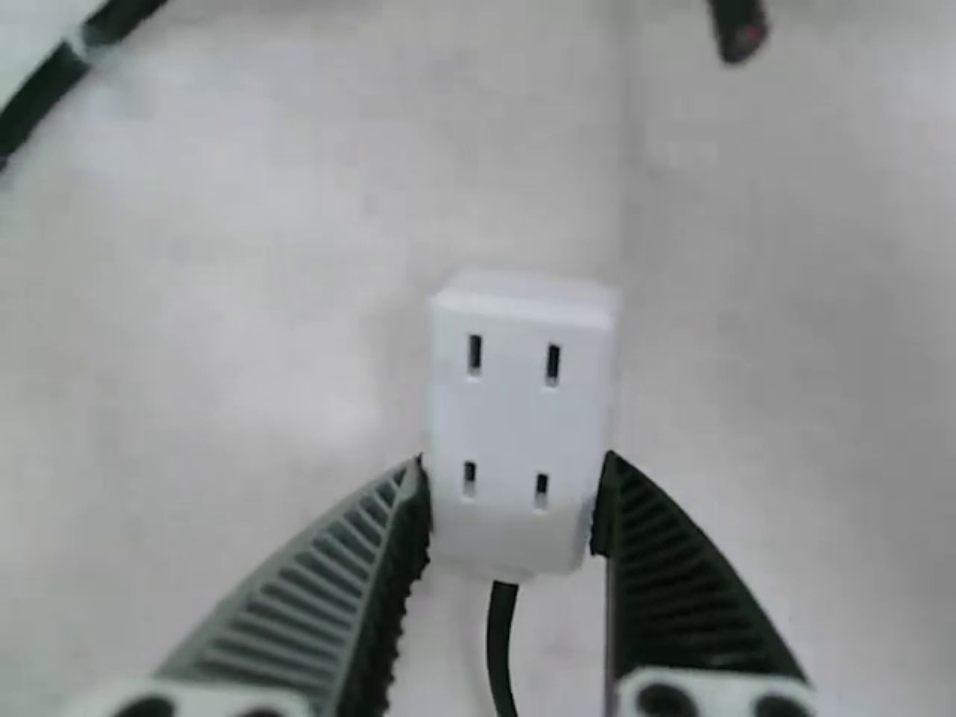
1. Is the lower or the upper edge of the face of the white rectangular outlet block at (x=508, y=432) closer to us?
Upper.
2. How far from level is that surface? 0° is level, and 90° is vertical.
9°.
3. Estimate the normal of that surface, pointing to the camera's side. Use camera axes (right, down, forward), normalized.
x=-0.15, y=0.38, z=-0.91
